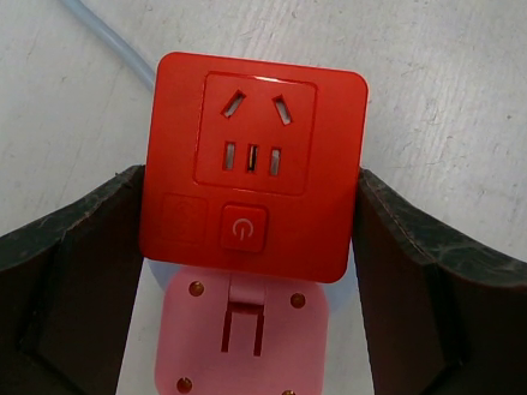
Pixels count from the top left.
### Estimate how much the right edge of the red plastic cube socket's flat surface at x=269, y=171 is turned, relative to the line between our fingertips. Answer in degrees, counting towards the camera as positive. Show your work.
Normal (right, down, forward): (-0.04, 0.12, -0.99)
Line between the fingertips: (1.00, 0.00, -0.02)
Result: 1

